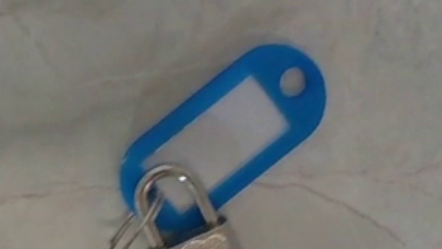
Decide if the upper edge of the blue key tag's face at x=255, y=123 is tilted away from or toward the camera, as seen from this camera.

Toward the camera.

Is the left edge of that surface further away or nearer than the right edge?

Nearer.

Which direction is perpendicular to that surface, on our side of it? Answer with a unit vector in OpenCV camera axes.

x=0.20, y=0.18, z=-0.96

